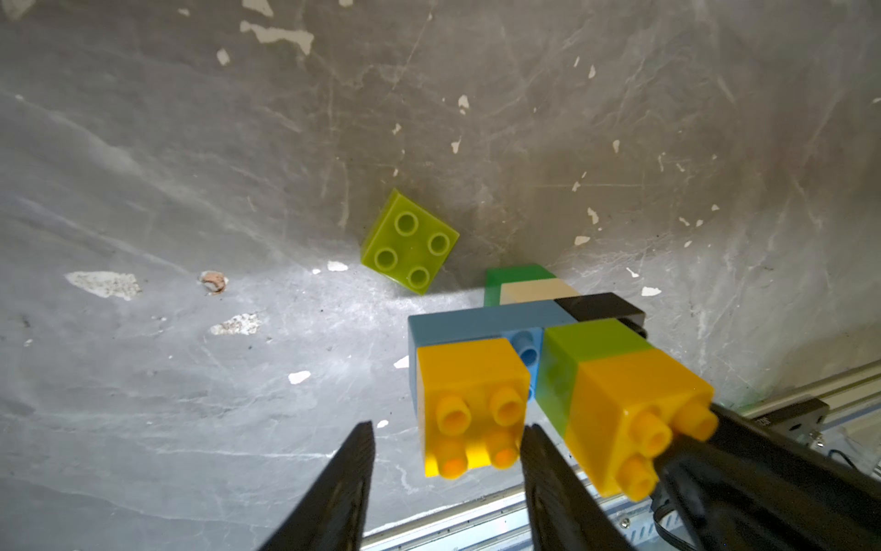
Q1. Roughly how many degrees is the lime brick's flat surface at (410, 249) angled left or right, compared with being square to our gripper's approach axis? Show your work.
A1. Normal (right, down, forward): [0.27, 0.34, -0.90]
Fingers: [0.00, -0.47, 0.89]
Result: Right by 16 deg.

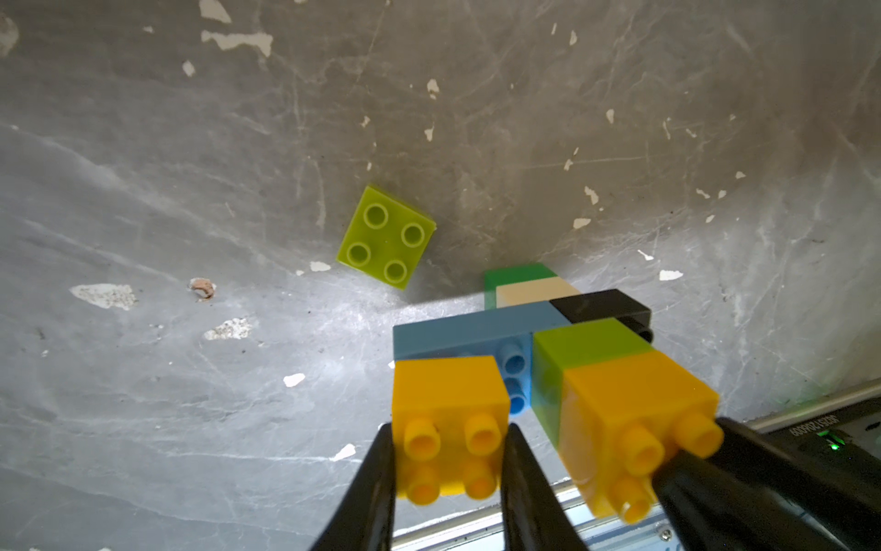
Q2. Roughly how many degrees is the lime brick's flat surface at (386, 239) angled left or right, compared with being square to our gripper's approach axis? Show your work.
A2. Normal (right, down, forward): [0.17, 0.28, -0.94]
Fingers: [0.00, -0.47, 0.89]
Result: Right by 10 deg.

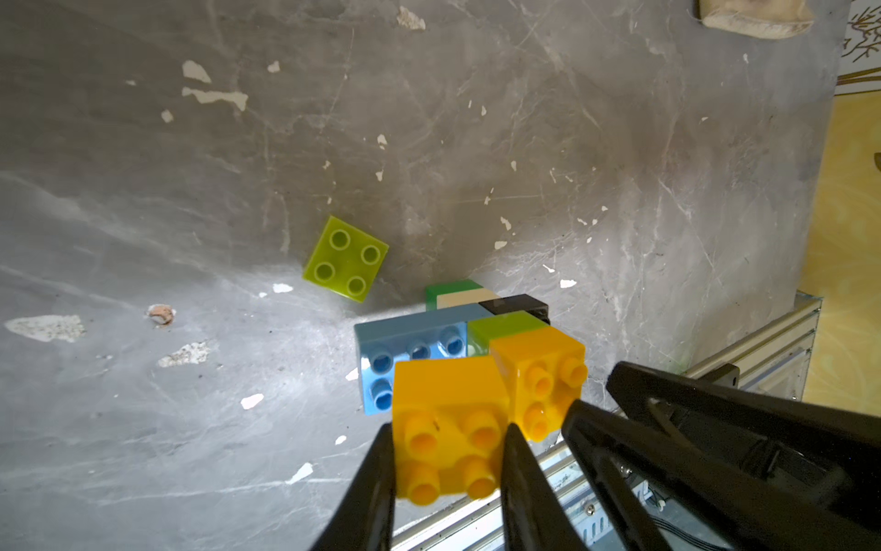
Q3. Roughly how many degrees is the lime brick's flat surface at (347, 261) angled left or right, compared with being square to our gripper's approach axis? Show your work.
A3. Normal (right, down, forward): [0.36, 0.19, -0.91]
Fingers: [0.01, -0.47, 0.88]
Result: Right by 22 deg.

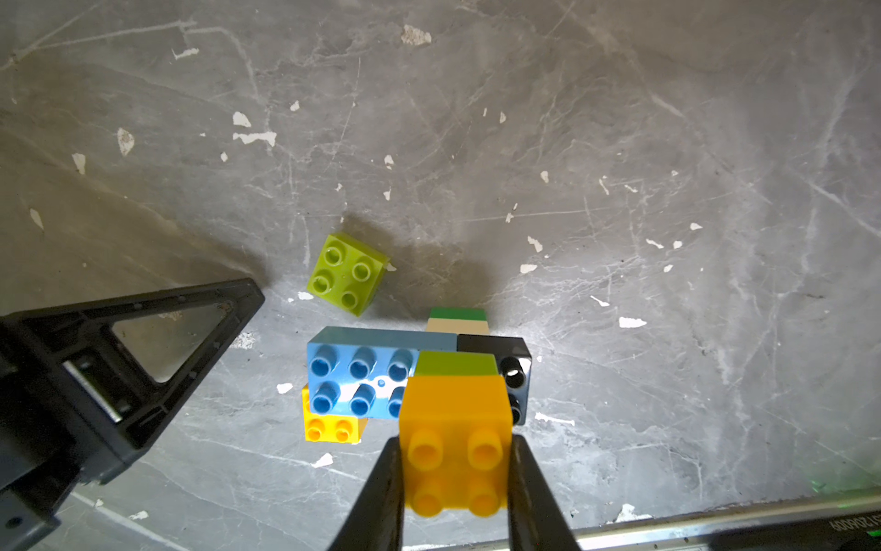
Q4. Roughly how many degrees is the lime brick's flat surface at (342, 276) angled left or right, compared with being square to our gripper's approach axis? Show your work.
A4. Normal (right, down, forward): [-0.04, 0.21, -0.98]
Fingers: [0.04, -0.44, 0.90]
Result: 0 deg.

